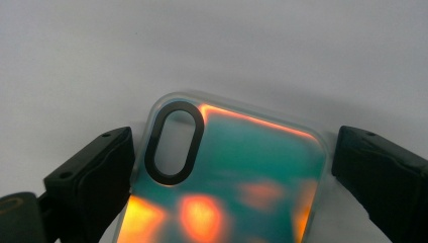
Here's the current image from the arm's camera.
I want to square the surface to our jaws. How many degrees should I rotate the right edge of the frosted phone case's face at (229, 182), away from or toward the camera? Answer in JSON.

{"turn": "away", "degrees": 1}

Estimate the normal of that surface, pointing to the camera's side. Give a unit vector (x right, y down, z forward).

(0.00, -0.01, -1.00)

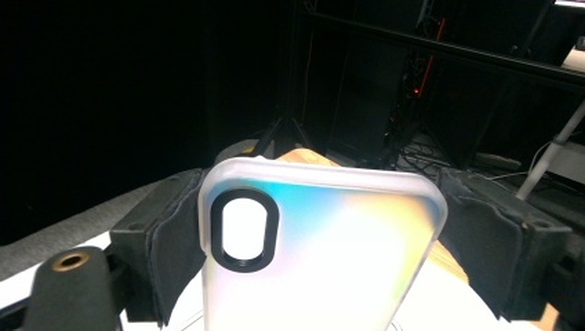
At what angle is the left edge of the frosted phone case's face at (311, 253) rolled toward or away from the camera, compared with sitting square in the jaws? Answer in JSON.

{"direction": "toward", "degrees": 3}

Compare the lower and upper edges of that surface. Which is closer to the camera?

the upper edge

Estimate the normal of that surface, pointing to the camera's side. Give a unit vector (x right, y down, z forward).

(0.05, 0.44, -0.89)

